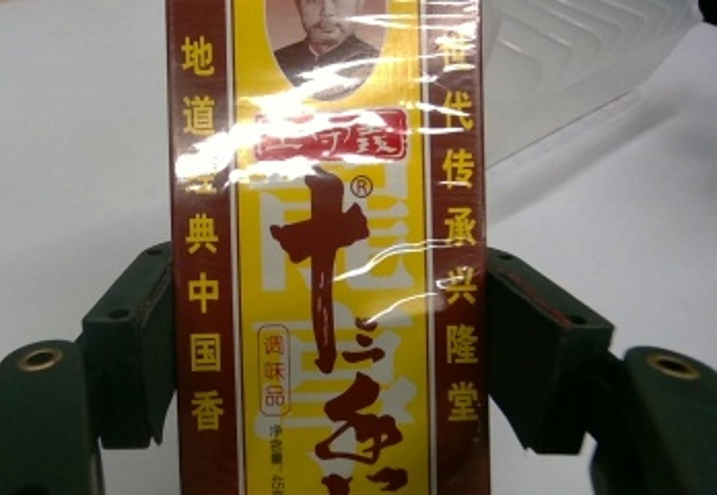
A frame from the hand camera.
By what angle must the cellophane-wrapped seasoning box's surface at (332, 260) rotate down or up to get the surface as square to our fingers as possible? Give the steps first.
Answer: Normal (right, down, forward): (0.19, 0.02, -0.98)
Fingers: (-0.16, -0.30, 0.94)
Result: Turn it 17° down.
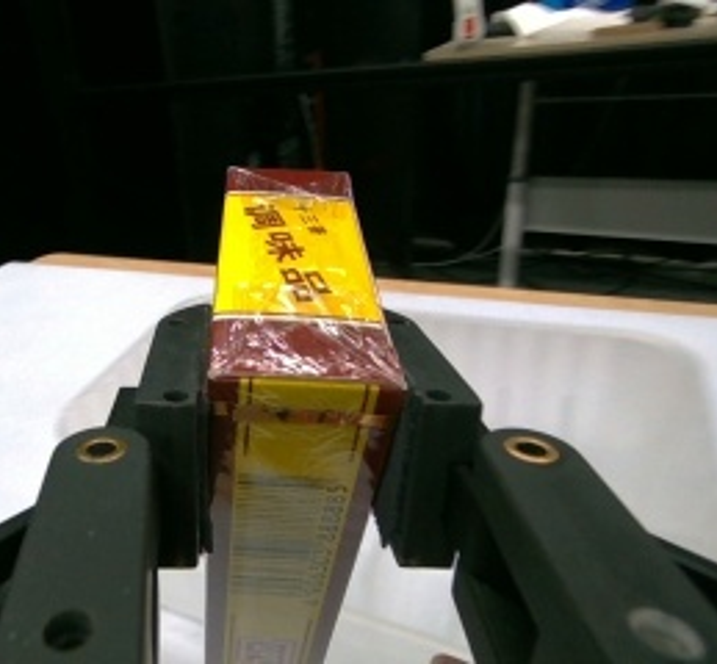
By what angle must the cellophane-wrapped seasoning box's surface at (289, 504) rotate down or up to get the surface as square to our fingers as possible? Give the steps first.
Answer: Normal (right, down, forward): (0.14, 0.57, -0.81)
Fingers: (-0.20, -0.31, 0.93)
Result: Turn it 17° up.
